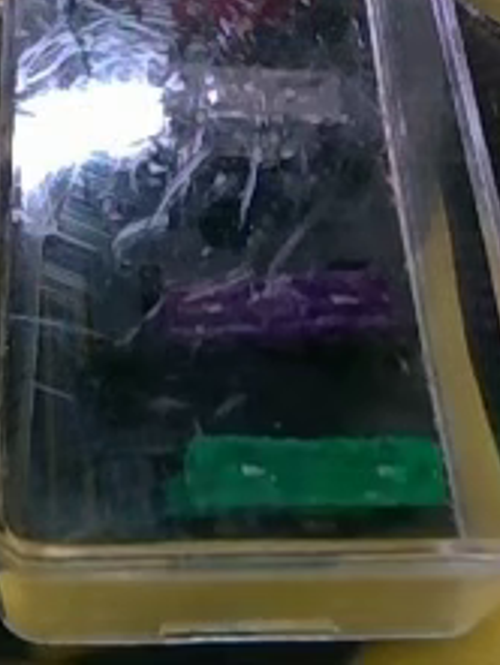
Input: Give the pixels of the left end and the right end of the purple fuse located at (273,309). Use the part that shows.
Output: (155,319) and (394,299)
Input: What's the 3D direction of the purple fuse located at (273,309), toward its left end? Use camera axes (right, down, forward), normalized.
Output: (-0.99, 0.09, -0.14)
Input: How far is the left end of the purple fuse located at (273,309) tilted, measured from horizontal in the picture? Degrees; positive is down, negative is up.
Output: 5
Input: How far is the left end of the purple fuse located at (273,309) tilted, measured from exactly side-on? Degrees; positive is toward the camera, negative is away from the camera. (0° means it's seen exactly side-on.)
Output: 9
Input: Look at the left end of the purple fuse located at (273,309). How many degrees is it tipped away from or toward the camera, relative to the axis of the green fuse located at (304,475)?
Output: Toward by 4 degrees.
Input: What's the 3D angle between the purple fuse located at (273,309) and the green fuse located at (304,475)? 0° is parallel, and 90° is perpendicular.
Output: 5 degrees.
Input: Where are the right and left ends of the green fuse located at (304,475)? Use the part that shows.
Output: (443,471) and (169,479)
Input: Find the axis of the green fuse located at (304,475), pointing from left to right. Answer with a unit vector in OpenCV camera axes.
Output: (1.00, -0.04, 0.07)
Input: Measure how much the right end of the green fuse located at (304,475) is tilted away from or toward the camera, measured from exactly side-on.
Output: Away by 6 degrees.
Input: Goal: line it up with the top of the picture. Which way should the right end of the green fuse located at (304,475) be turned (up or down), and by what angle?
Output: Turn it down by 2 degrees.
